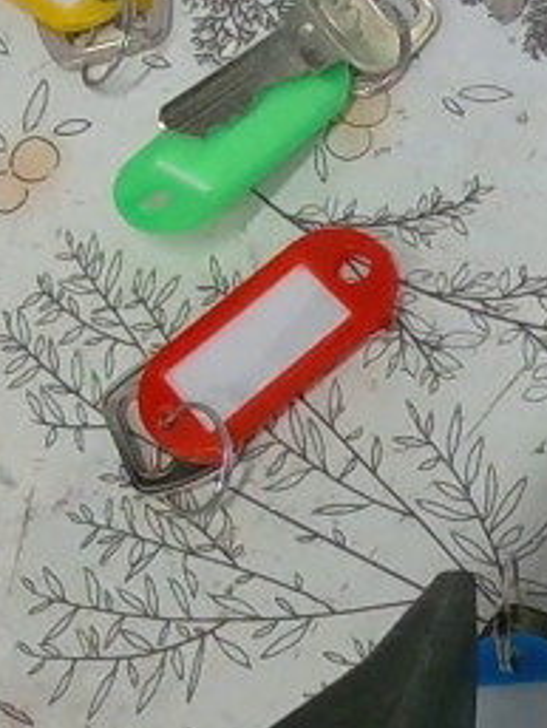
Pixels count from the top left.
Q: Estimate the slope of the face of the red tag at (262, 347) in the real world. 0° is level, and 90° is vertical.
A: 3°
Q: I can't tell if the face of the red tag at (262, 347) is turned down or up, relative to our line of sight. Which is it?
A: Up
